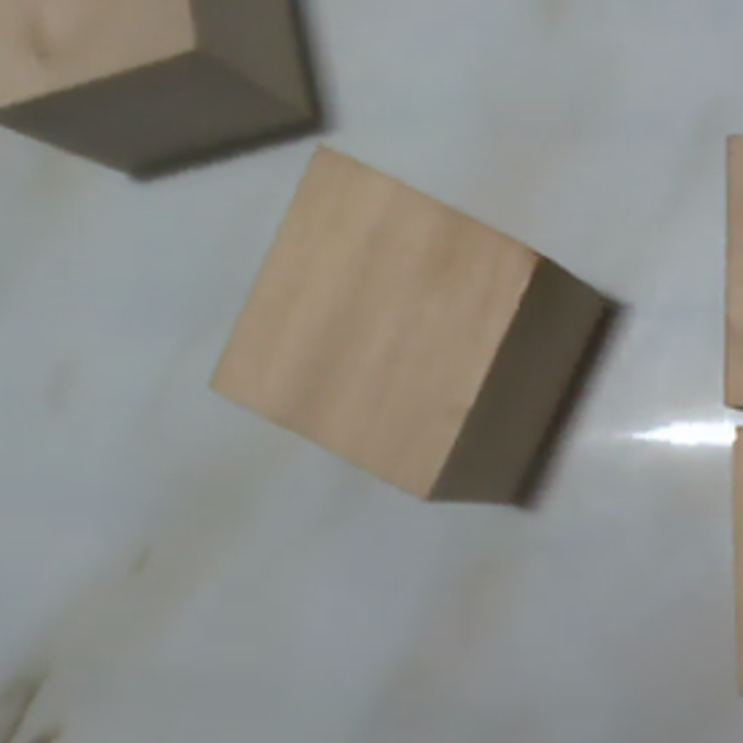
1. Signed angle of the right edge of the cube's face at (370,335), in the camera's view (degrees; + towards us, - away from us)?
23
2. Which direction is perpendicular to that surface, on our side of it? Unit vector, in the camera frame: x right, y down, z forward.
[-0.39, -0.09, -0.92]
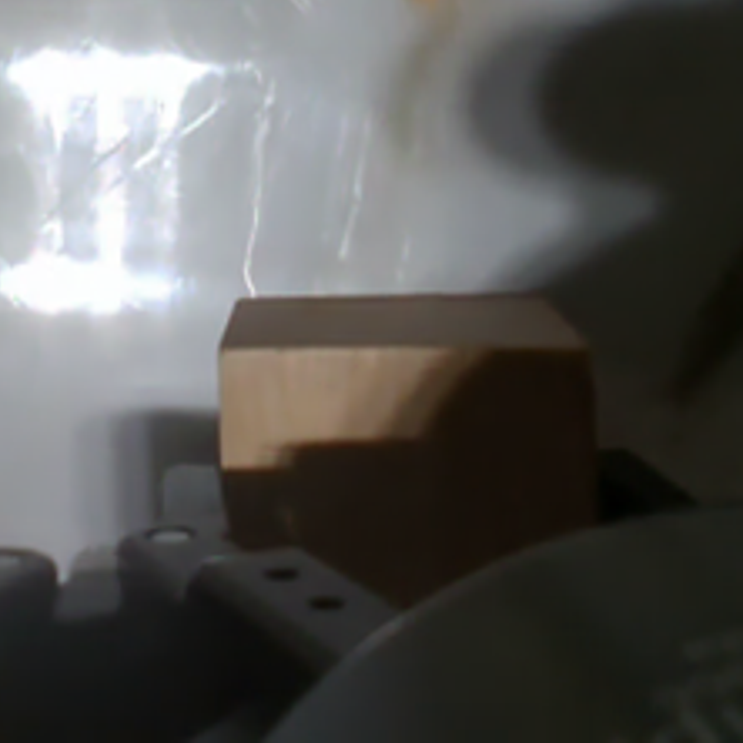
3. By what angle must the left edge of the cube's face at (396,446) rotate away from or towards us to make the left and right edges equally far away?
turn it away from us by 2 degrees
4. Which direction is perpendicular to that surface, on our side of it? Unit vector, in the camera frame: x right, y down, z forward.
[0.02, 0.01, -1.00]
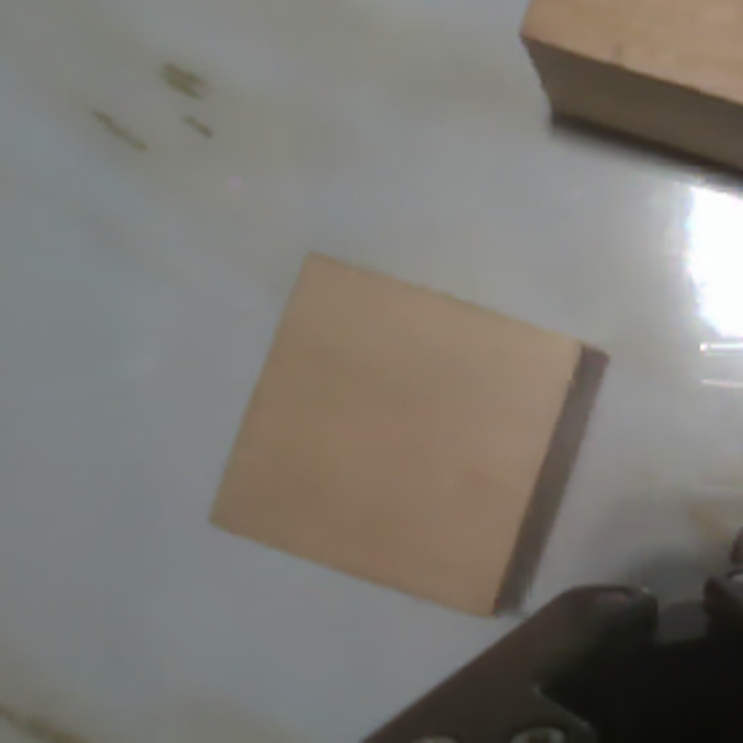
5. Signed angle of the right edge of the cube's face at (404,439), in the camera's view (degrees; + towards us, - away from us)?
15
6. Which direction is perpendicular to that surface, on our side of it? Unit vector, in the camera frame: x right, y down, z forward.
[-0.29, -0.02, -0.96]
